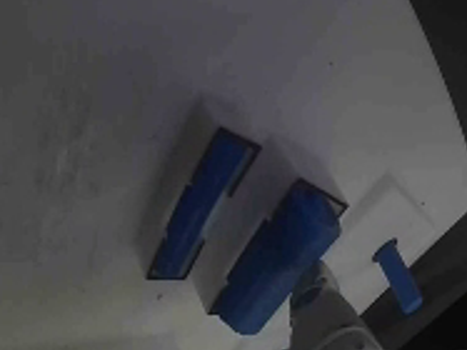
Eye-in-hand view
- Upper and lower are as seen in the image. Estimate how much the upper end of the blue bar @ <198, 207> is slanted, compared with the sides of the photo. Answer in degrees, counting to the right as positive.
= 28
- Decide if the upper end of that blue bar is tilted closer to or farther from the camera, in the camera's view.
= Closer to the camera
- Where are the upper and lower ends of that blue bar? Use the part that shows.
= <240, 132> and <160, 285>
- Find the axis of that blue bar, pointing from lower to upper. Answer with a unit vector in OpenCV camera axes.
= (0.55, -0.76, -0.35)
